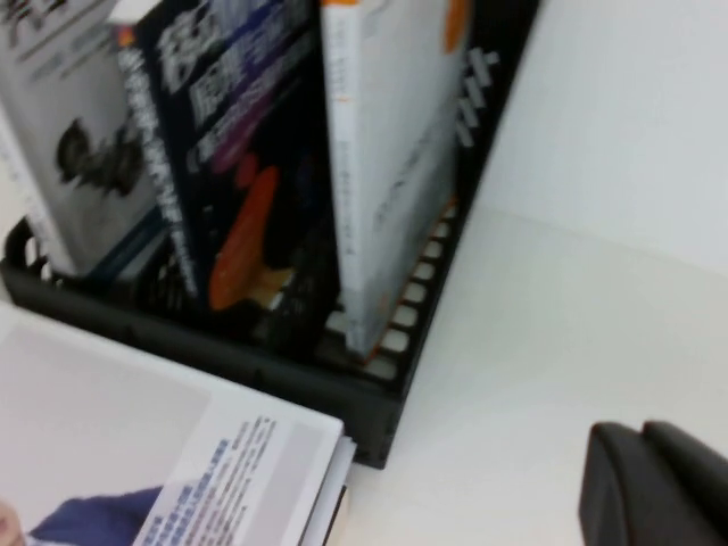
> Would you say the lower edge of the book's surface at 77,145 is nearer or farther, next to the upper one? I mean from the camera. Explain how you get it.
Normal (right, down, forward): (0.92, 0.30, -0.25)
Result: farther
